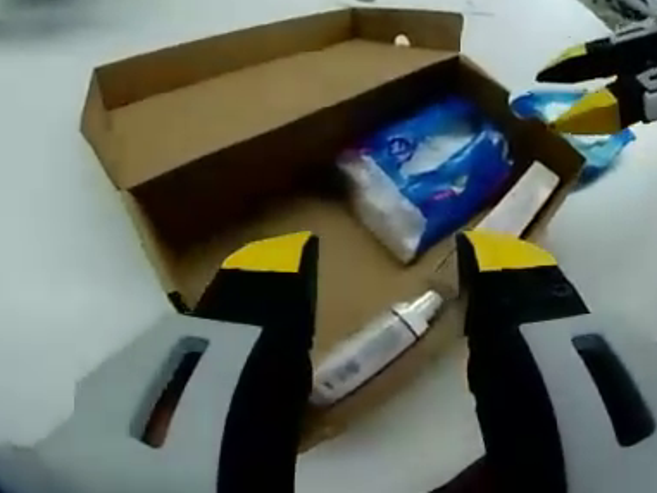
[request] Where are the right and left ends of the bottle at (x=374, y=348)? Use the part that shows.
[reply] (x=438, y=295) and (x=305, y=396)
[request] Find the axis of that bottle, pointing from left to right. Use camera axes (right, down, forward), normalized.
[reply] [0.79, -0.50, 0.34]
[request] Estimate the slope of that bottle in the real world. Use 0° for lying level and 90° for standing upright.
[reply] 1°.
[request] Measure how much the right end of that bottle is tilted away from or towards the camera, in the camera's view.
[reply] Away from the camera by 16°.
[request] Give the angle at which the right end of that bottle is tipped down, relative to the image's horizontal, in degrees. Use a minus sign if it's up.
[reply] -37
